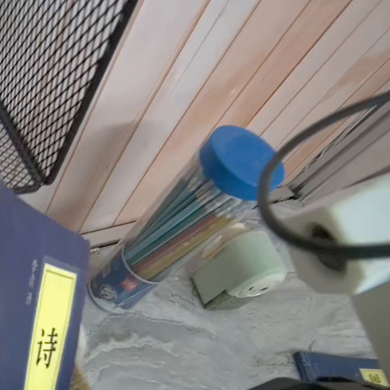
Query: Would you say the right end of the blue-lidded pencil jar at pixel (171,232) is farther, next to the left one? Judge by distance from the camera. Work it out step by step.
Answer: Ends: right (265,140); left (98,303)
Axis, left to right (right, down, forward): (0.59, -0.63, -0.50)
Result: No.
